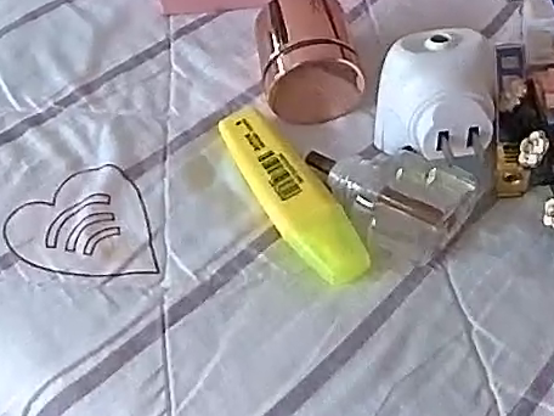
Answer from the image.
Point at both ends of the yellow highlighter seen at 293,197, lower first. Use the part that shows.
356,278 and 232,114
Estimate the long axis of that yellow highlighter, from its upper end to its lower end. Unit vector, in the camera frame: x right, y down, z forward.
x=0.46, y=0.70, z=-0.55
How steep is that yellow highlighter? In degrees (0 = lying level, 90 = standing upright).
4 degrees
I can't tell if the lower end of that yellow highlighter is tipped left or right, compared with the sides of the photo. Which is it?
Right
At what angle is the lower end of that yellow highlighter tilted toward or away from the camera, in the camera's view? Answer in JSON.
{"direction": "toward", "degrees": 34}
